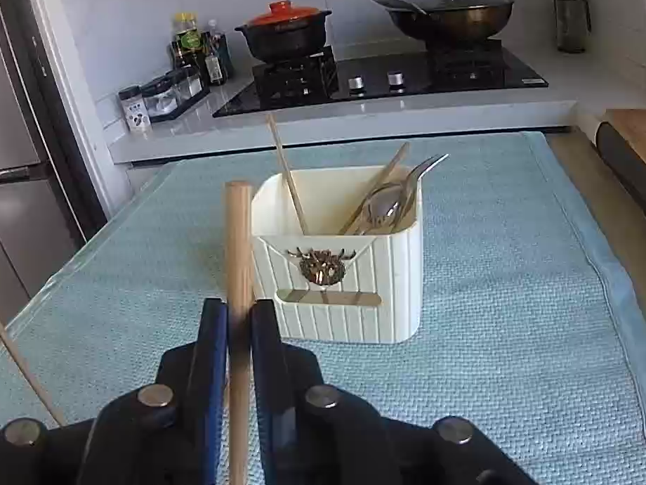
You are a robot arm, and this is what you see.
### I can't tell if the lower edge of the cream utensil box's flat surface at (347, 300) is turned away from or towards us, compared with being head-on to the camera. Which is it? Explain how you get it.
Normal (right, down, forward): [-0.21, 0.59, -0.78]
Result: away from us

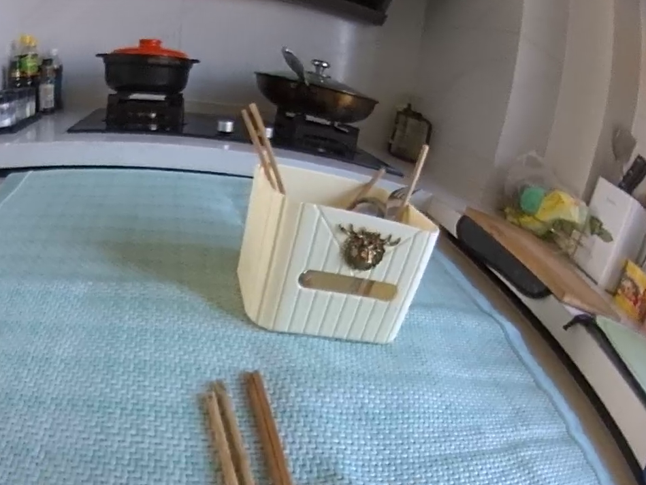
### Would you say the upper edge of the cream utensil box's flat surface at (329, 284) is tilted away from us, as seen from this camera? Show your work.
Normal (right, down, forward): [0.26, 0.42, -0.87]
Result: no

